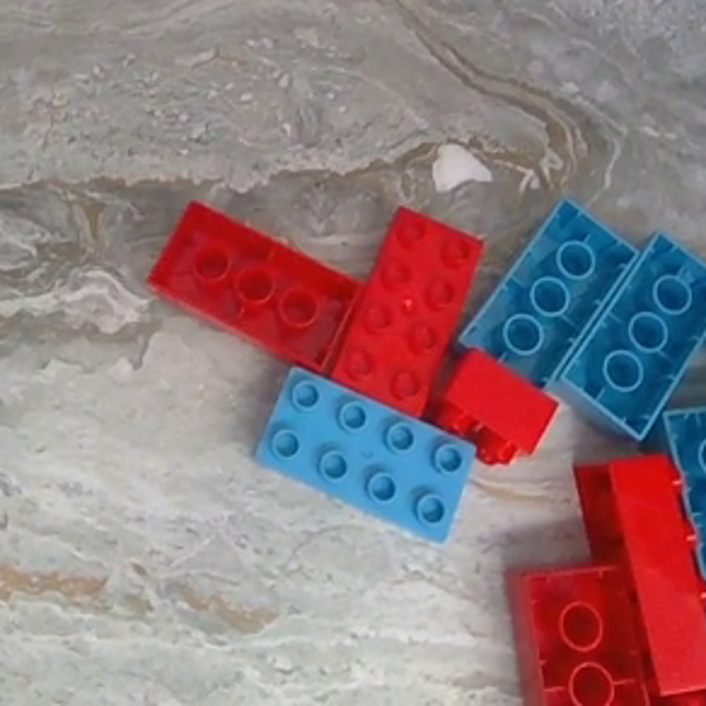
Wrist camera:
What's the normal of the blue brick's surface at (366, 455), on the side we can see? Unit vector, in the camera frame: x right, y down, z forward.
(0.12, -0.12, -0.99)
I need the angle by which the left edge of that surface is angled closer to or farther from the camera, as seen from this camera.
7° closer to the camera
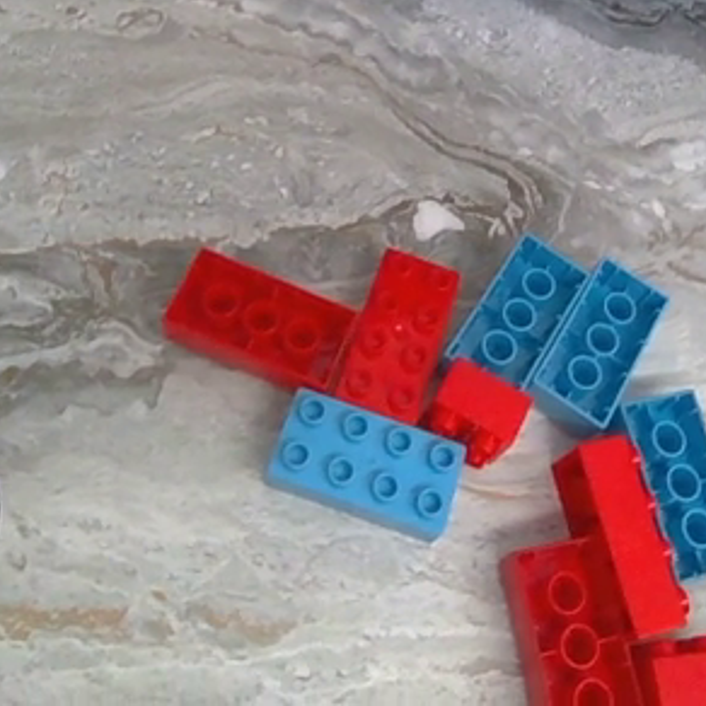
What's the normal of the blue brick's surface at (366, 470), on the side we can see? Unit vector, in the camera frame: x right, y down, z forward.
(0.11, -0.28, -0.95)
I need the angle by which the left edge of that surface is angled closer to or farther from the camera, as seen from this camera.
7° closer to the camera
